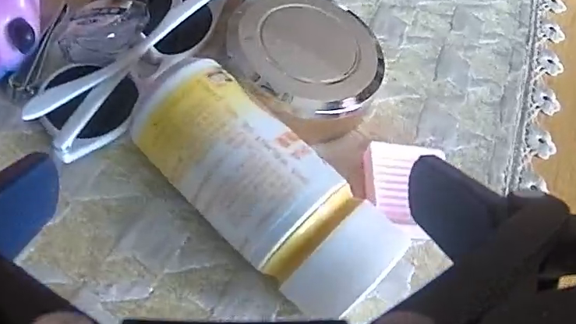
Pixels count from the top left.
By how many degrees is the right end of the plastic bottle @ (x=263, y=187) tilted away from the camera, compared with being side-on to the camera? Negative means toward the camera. -11
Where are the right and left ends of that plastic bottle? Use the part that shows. (x=370, y=291) and (x=158, y=78)
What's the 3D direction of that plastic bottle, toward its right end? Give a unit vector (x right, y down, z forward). [0.70, 0.69, -0.18]
